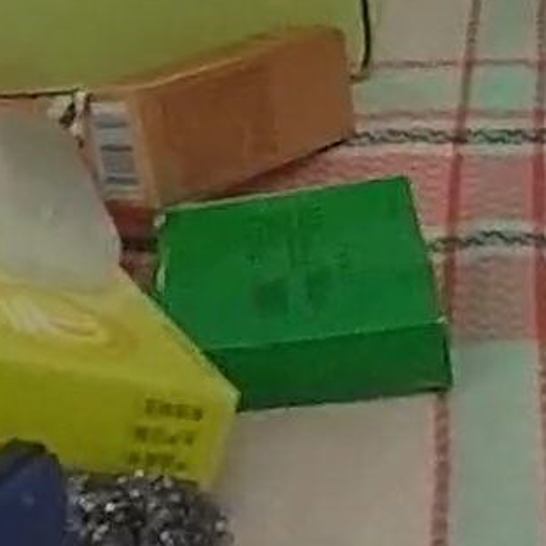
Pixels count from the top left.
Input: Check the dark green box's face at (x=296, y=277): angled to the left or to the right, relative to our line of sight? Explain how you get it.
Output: Normal (right, down, forward): (-0.13, -0.80, -0.58)
Result: Left
